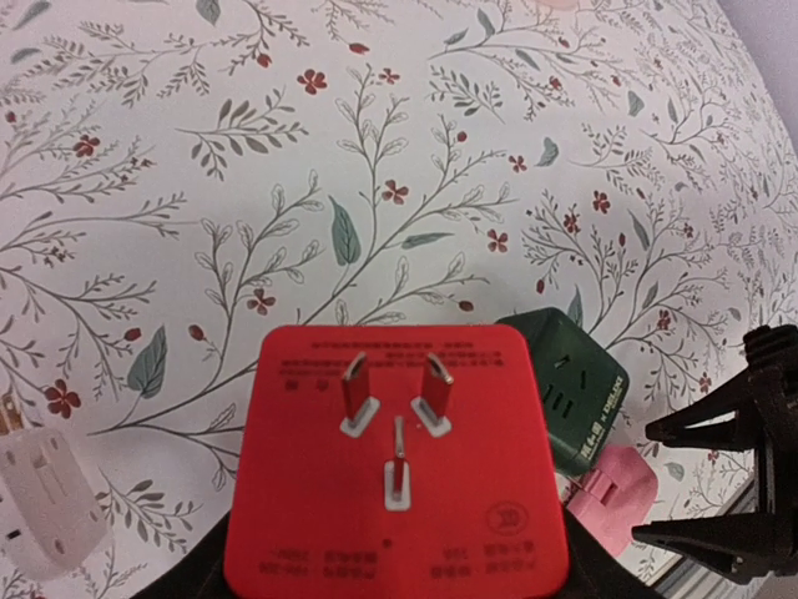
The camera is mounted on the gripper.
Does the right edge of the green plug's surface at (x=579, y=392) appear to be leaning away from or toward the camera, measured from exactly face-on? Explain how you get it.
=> Normal (right, down, forward): [0.29, -0.16, -0.94]
Result: Away.
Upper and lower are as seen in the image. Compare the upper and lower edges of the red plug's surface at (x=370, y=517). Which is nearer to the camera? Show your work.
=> Normal (right, down, forward): [0.04, -0.67, -0.74]
Result: Lower.
